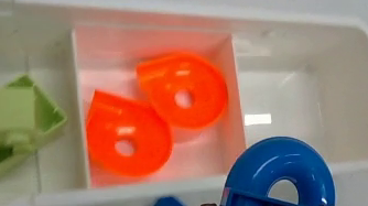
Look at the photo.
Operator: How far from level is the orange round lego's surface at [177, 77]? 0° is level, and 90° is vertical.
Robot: 1°.
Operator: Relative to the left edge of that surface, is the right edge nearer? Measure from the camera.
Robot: No.
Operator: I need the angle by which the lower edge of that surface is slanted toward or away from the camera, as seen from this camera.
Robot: 19° toward.
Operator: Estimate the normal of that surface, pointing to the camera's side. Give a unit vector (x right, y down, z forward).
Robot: (0.25, -0.27, -0.93)
